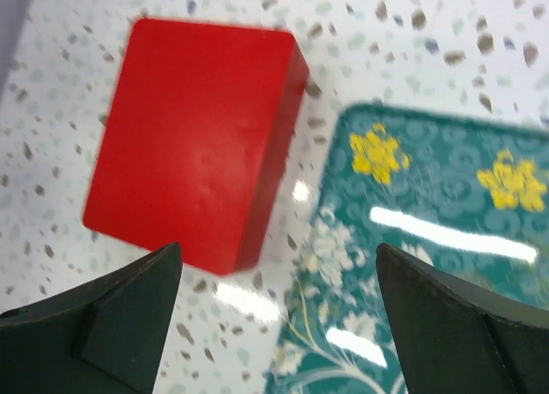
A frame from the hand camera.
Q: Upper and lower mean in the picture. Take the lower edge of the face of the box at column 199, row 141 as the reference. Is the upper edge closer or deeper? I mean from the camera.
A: Deeper
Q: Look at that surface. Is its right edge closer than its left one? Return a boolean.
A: True
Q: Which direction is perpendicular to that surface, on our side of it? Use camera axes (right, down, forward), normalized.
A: (-0.31, -0.12, -0.94)
